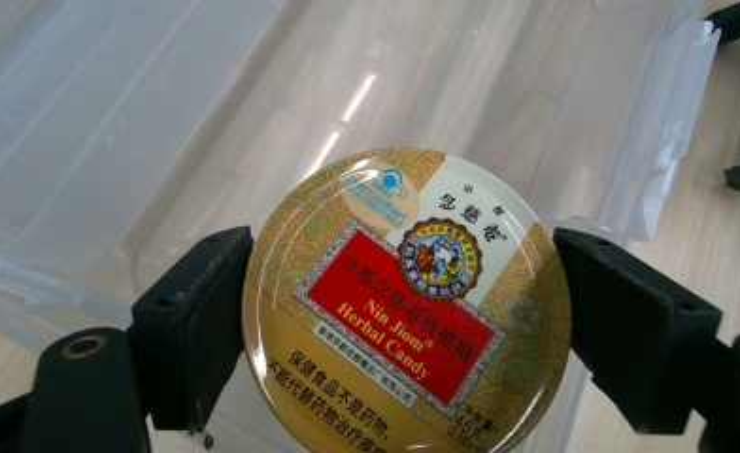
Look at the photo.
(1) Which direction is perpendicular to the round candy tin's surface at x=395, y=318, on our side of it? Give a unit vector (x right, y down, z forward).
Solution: [0.04, -0.15, -0.99]
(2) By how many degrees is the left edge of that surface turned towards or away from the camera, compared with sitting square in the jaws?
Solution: towards by 1 degree
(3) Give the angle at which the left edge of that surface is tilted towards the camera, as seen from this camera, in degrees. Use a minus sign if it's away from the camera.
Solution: 6
